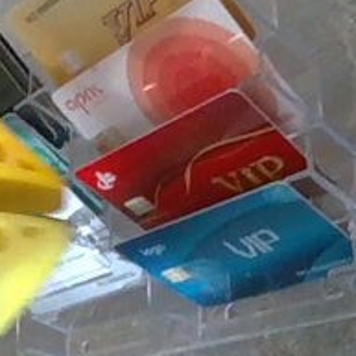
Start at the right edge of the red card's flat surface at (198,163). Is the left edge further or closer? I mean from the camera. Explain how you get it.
Normal (right, down, forward): x=-0.26, y=0.74, z=-0.62
Result: Further.
